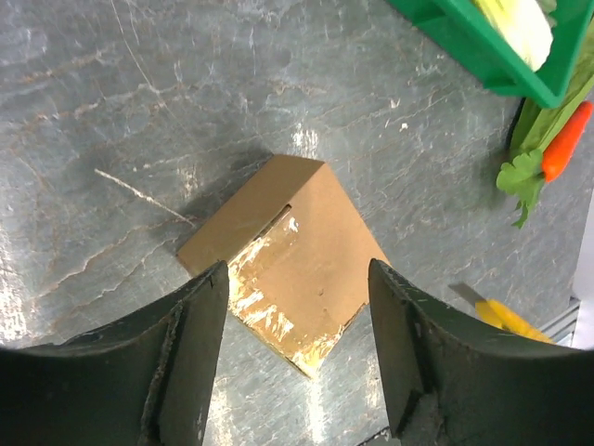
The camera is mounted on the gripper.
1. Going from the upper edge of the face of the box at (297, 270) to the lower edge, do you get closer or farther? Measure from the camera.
Farther
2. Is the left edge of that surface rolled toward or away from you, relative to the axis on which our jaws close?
Toward
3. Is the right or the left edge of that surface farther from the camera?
Right
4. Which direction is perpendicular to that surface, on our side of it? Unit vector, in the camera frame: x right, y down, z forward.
x=0.54, y=0.22, z=-0.81
